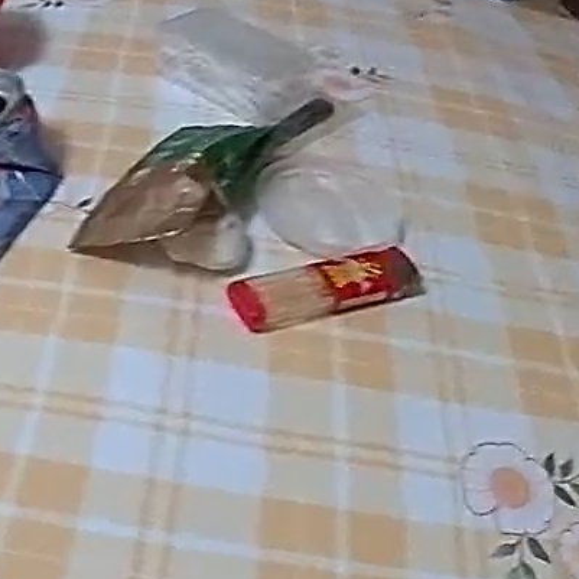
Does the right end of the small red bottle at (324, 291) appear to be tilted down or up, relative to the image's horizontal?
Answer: Up
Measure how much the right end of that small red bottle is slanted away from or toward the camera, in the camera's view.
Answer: Away by 29 deg
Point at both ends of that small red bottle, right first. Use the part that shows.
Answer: (418, 267) and (229, 315)
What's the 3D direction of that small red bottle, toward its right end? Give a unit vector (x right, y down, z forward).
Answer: x=0.87, y=-0.21, z=0.44
